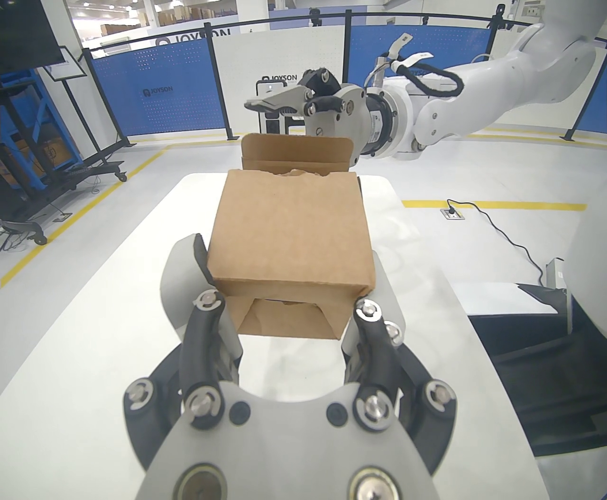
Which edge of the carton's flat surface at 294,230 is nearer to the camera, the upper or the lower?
the lower edge
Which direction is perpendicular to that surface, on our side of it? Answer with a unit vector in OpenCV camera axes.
[0.05, -0.53, -0.85]
